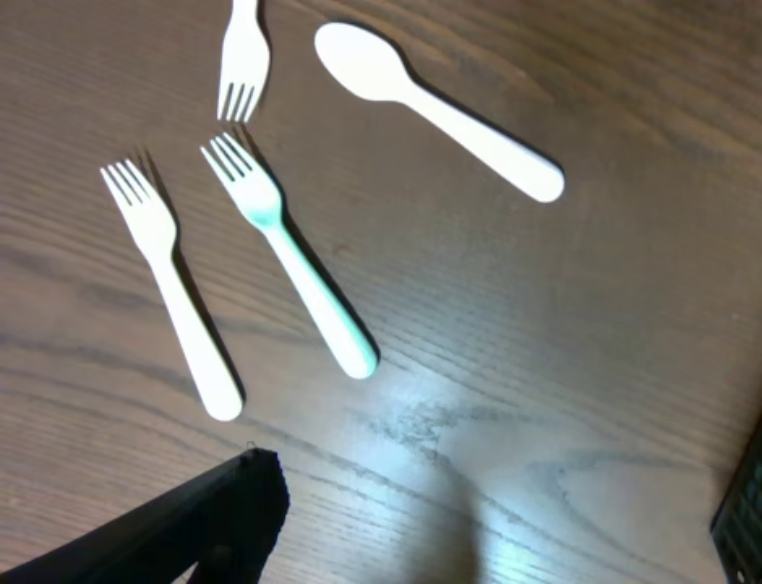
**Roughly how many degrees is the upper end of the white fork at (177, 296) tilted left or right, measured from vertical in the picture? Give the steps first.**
Ends: upper (122, 162); lower (228, 420)
Result: 22 degrees left

